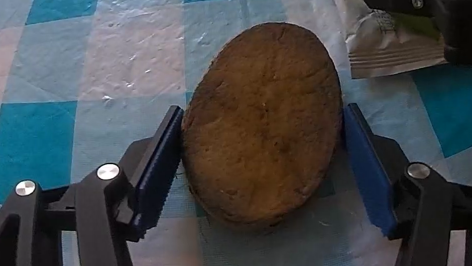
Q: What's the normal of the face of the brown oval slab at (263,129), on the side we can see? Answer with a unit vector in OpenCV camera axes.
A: [0.01, -0.32, -0.95]
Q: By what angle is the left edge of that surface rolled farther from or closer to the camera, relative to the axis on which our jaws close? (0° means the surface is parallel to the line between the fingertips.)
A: 4 deg closer
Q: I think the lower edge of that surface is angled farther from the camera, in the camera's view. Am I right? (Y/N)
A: N
